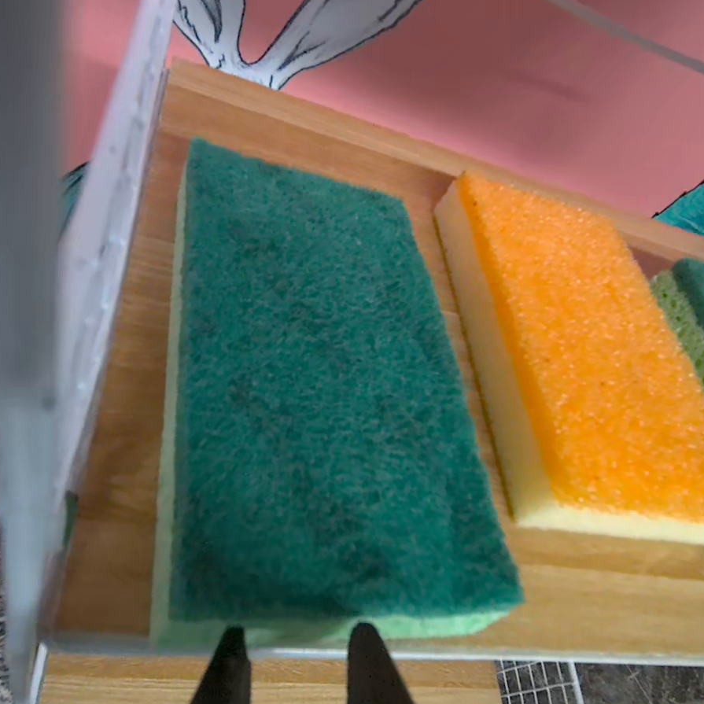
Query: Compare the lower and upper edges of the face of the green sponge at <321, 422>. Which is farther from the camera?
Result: the upper edge
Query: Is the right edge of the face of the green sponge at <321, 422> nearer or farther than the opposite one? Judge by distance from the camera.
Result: farther
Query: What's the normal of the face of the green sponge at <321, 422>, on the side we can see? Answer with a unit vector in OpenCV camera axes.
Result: [0.36, -0.56, -0.74]
